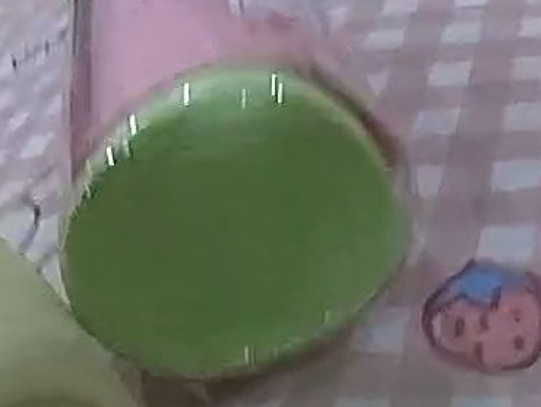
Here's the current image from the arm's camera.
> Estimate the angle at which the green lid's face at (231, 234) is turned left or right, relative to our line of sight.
8° right
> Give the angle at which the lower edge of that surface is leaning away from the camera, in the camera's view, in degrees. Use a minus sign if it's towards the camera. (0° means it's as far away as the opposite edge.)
31
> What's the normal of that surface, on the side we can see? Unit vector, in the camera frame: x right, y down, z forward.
(0.14, 0.48, -0.86)
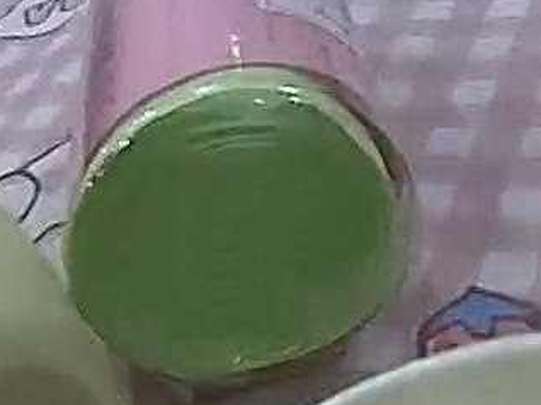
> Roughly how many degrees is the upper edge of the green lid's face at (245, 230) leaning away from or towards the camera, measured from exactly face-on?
30° towards
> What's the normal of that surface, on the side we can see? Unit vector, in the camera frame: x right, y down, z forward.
(0.08, 0.48, -0.87)
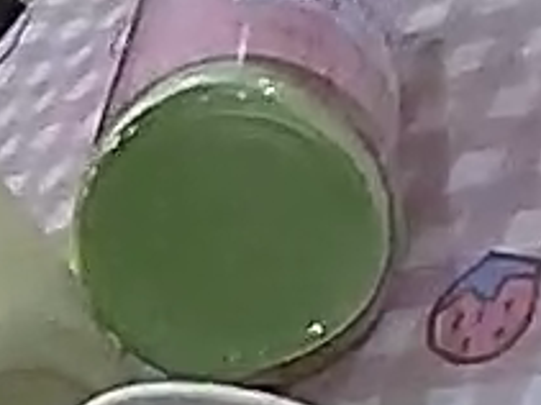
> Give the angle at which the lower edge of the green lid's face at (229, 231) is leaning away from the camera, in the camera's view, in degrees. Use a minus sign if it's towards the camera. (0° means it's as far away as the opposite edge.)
28
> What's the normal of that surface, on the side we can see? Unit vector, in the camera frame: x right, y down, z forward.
(-0.10, 0.45, -0.89)
